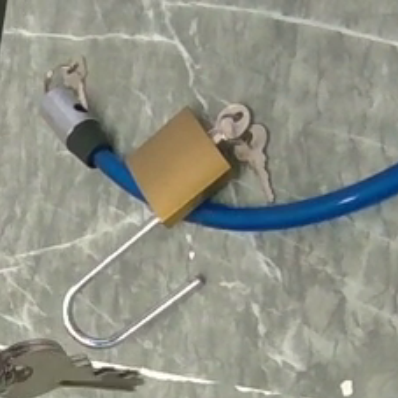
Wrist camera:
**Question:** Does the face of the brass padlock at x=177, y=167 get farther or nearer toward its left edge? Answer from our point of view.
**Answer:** Farther

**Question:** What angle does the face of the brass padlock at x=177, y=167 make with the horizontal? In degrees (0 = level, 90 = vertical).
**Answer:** 16 degrees

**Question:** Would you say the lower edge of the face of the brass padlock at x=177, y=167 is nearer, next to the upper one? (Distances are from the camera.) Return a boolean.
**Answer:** True

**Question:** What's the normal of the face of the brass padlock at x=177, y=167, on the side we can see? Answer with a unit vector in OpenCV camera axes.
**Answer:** (-0.47, -0.42, -0.78)

